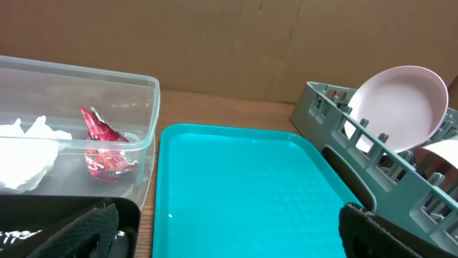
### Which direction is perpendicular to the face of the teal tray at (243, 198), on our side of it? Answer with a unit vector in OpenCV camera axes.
(0.22, -0.84, -0.50)

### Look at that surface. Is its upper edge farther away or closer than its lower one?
farther away

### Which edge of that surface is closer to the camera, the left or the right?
left

